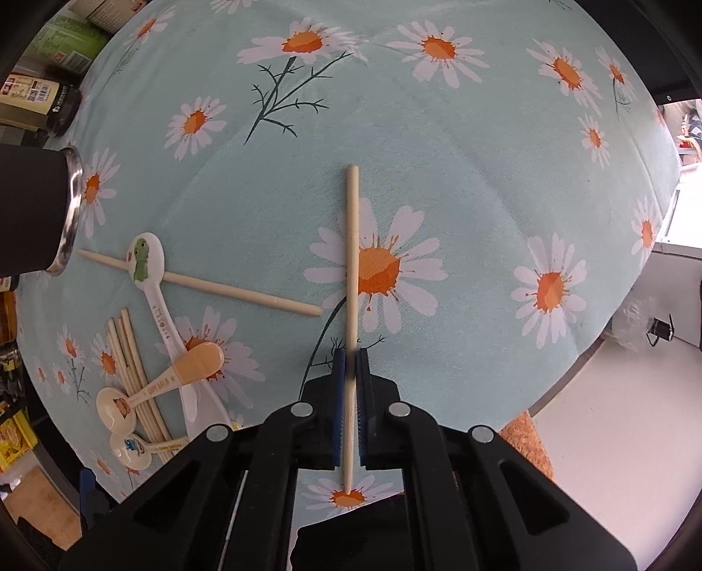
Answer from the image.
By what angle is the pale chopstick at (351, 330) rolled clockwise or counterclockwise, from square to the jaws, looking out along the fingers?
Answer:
0°
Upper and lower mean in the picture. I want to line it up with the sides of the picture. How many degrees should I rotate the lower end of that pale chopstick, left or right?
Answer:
Turn it right by 1°
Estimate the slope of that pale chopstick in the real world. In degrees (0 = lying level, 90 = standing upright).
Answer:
0°
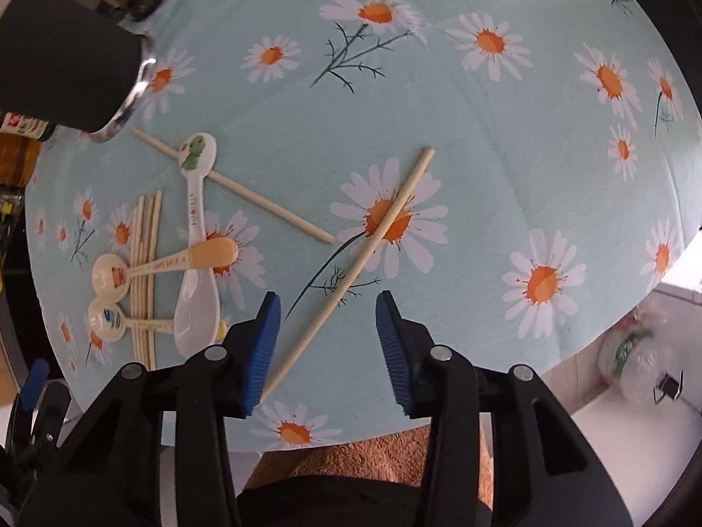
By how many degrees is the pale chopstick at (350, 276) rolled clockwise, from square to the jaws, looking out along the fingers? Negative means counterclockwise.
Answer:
32
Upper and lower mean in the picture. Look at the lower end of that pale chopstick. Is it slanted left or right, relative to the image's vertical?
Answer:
Left
